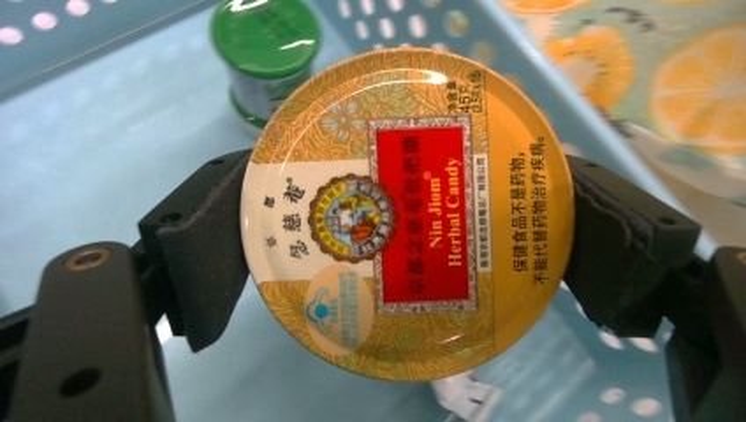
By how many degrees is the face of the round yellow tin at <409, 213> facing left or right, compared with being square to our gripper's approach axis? 0°
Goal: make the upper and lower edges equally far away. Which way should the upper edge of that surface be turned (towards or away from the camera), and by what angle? 0°
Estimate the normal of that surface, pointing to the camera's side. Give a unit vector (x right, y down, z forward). x=0.00, y=0.00, z=-1.00
